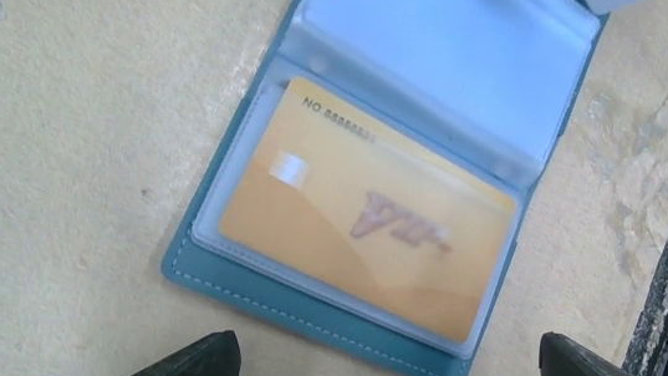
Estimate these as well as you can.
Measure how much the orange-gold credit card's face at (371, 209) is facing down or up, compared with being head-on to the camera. 8 degrees up
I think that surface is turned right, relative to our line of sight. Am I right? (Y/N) Y
